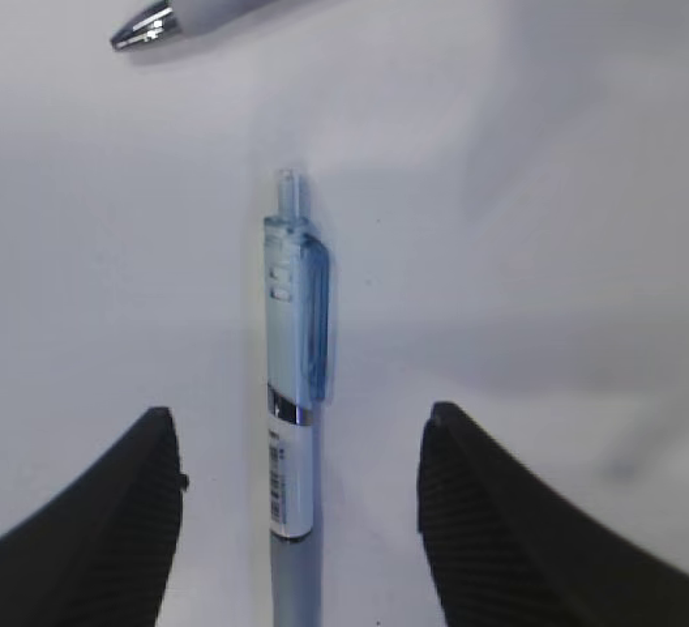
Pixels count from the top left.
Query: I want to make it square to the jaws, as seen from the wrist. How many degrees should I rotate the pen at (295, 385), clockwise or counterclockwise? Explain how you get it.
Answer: Ends: upper (298, 170); lower (290, 626)
Axis, lower to upper (right, down, forward): [0.03, -0.96, -0.26]
Fingers: [-0.09, -0.45, 0.89]
Result: turn it 1 degree CCW
